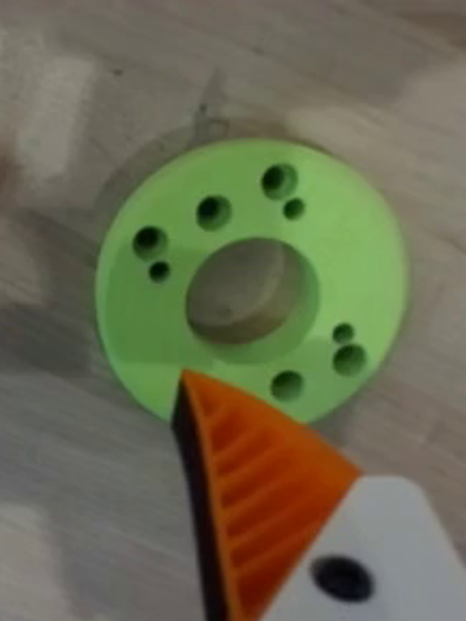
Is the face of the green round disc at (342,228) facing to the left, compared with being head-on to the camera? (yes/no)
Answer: no
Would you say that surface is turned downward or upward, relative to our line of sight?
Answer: down
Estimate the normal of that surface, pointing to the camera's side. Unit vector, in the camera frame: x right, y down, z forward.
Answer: x=0.20, y=0.30, z=-0.93
